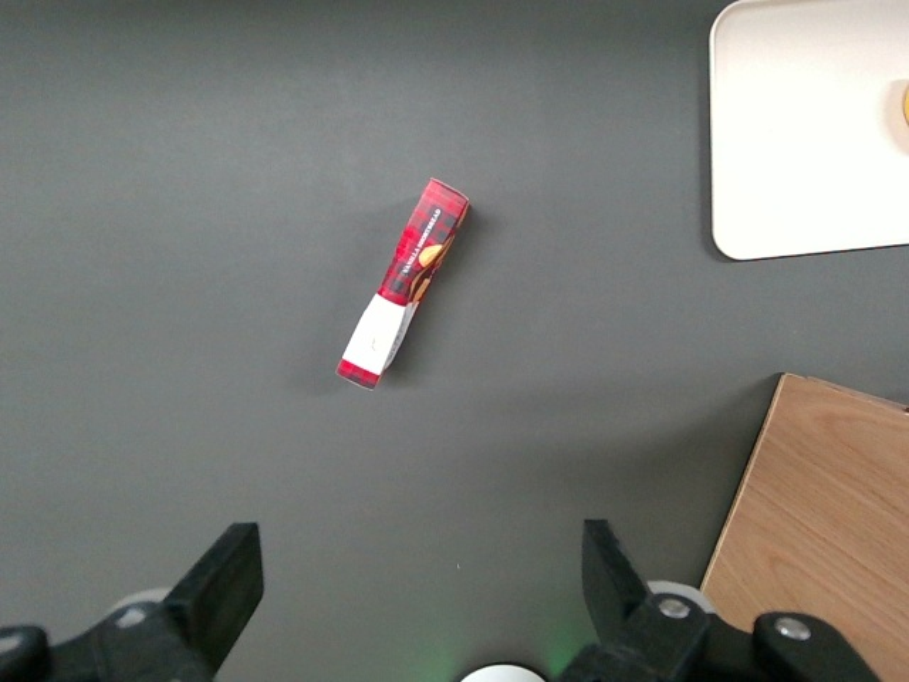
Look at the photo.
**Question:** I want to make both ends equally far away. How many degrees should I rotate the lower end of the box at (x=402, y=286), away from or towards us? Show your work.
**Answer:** Ends: lower (x=354, y=383); upper (x=452, y=187)
Axis, upper to lower (right, down, forward): [-0.46, 0.87, 0.17]
Result: Turn it towards us by 7 degrees

